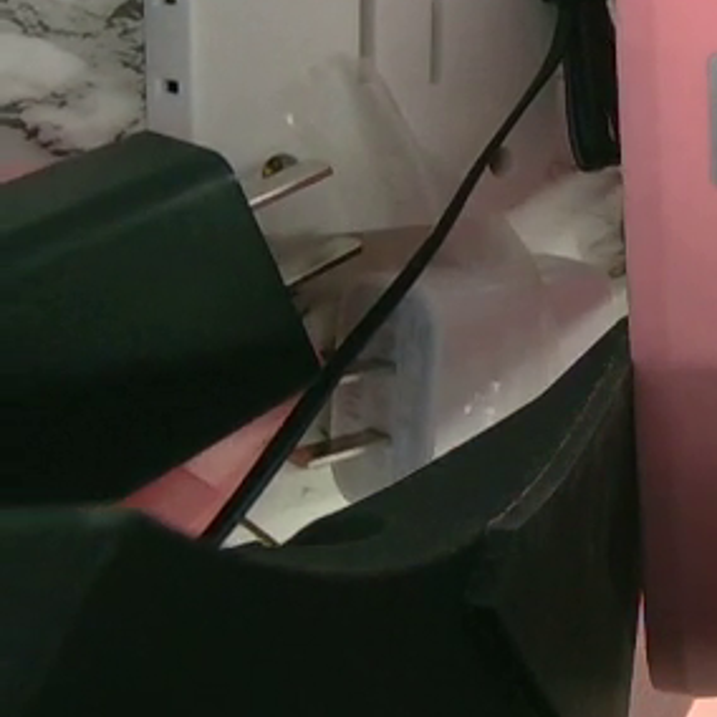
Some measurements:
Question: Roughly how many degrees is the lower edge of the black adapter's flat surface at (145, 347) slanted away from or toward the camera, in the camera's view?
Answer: 17 degrees away

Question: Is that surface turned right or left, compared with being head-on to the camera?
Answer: right

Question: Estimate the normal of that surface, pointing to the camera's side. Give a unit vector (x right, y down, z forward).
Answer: (0.54, 0.27, -0.80)

